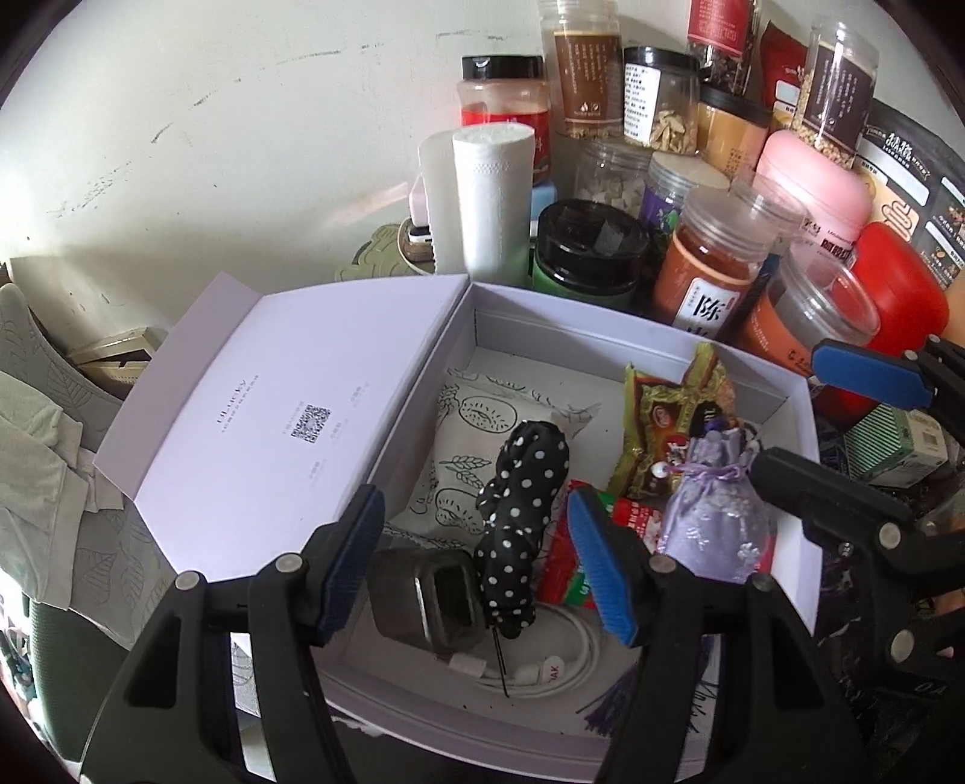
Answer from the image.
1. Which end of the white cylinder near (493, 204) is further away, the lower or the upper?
lower
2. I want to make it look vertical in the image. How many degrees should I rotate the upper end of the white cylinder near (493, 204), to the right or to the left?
turn it 4° right
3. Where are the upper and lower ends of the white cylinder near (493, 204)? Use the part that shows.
(487, 123) and (499, 287)
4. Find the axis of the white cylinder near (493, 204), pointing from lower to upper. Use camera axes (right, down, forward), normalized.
[-0.08, -0.61, -0.79]
